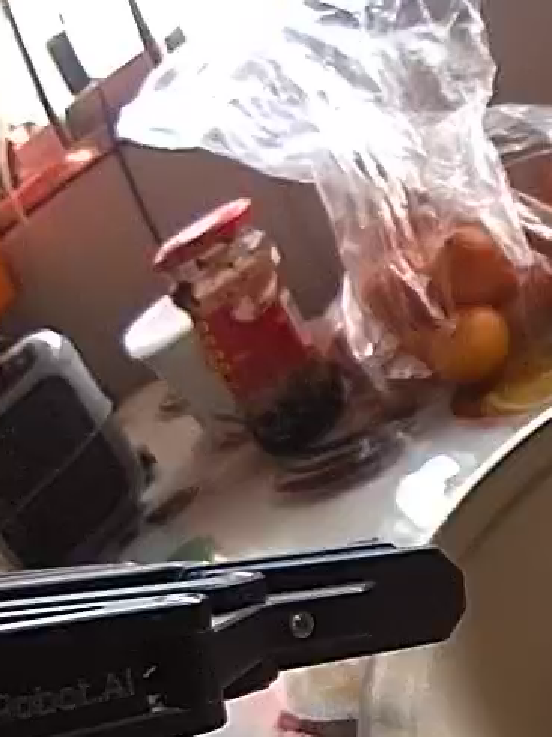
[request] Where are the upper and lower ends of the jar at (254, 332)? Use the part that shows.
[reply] (200, 217) and (316, 444)
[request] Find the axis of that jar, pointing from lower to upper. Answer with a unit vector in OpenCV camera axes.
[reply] (-0.49, -0.82, -0.29)
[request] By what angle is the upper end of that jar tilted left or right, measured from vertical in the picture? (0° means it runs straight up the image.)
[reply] 27 degrees left.
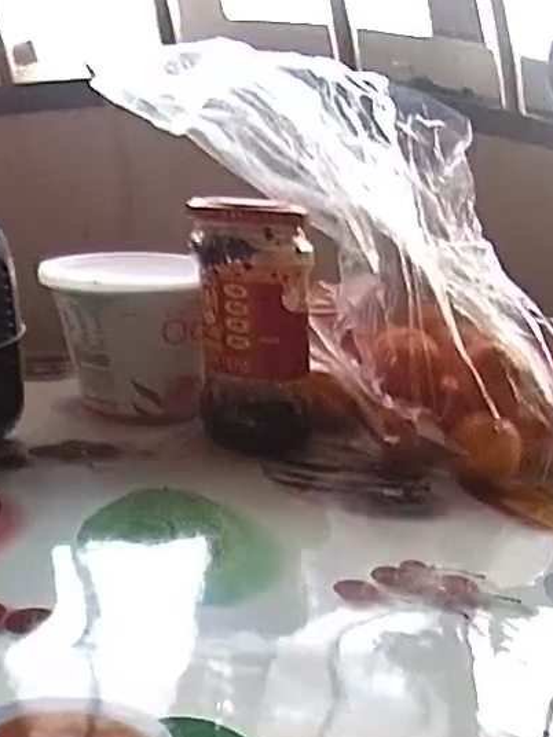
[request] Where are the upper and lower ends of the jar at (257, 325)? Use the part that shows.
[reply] (258, 199) and (250, 453)
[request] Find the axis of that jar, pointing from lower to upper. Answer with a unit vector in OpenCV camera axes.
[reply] (0.12, -0.96, -0.27)
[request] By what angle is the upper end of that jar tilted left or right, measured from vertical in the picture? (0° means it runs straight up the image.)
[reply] 2 degrees right.
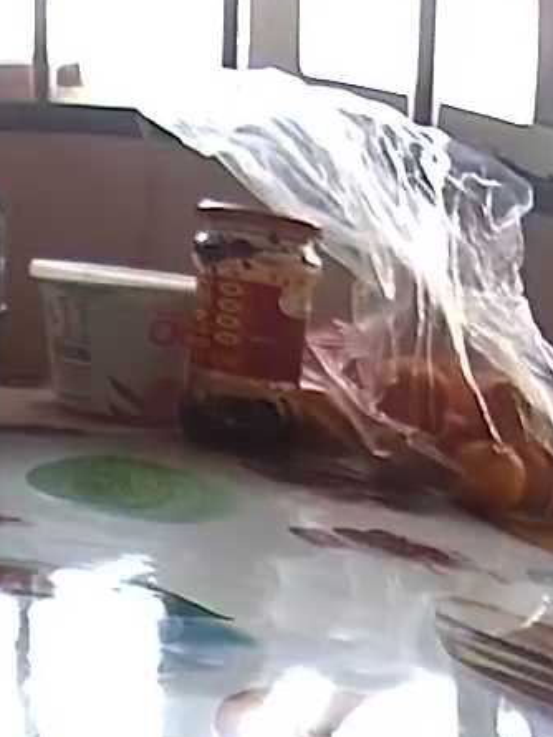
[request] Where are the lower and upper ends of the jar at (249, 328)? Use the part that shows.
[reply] (242, 452) and (253, 206)
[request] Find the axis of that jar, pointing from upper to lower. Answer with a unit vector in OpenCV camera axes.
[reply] (-0.10, 0.99, 0.12)
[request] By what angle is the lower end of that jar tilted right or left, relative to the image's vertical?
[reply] 3 degrees left.
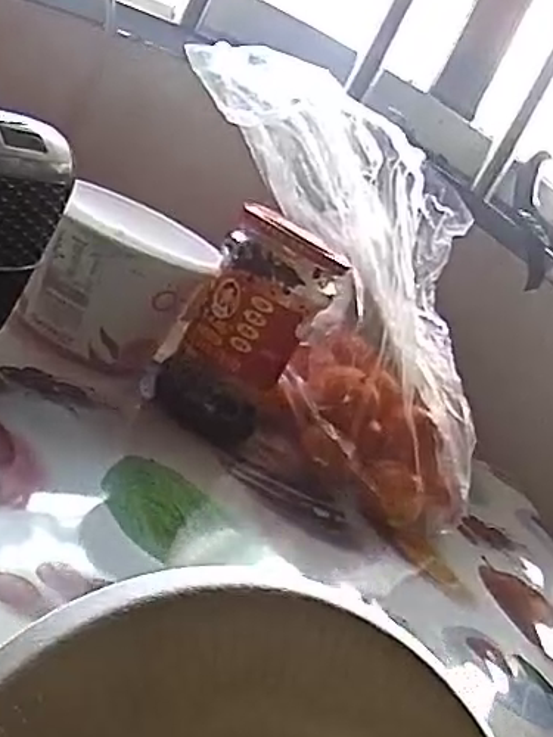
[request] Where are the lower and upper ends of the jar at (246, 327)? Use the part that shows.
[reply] (186, 426) and (303, 228)
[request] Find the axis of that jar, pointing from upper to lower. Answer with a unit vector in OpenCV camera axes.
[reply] (-0.53, 0.81, 0.25)
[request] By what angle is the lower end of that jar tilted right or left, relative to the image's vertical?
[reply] 31 degrees left.
